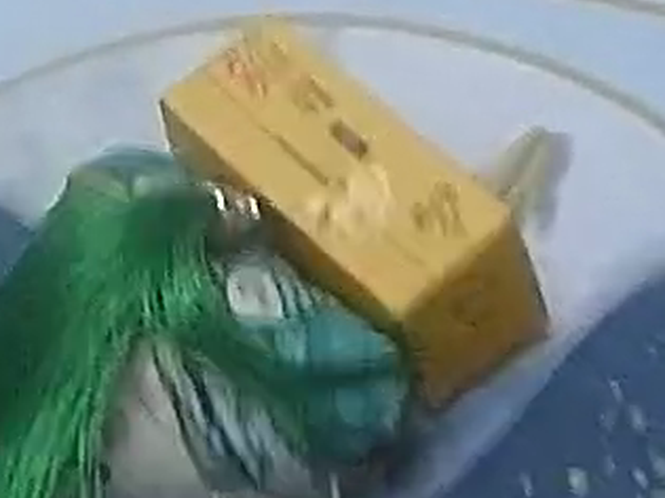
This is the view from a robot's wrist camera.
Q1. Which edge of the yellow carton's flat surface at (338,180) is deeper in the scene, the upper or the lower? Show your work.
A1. Normal (right, down, forward): (-0.10, -0.52, -0.85)
Result: Upper.

